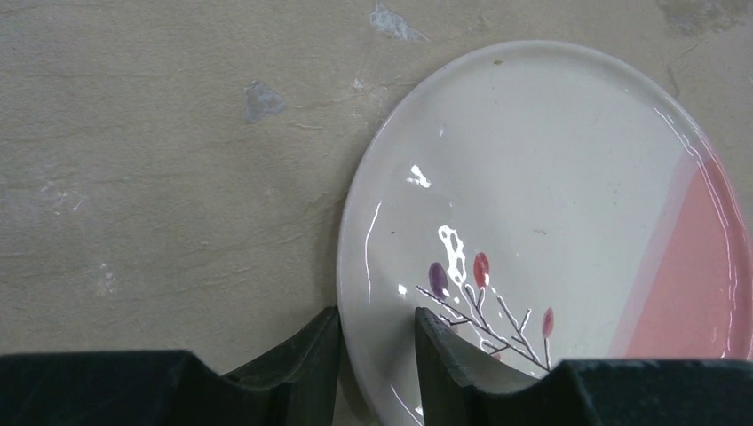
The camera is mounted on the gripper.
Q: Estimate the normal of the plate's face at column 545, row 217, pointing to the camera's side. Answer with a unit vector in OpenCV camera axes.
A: [0.21, -0.07, -0.98]
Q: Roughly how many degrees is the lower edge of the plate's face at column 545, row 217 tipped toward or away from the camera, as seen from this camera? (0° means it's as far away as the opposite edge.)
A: toward by 4 deg
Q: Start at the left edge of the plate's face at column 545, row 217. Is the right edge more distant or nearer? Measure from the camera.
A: more distant
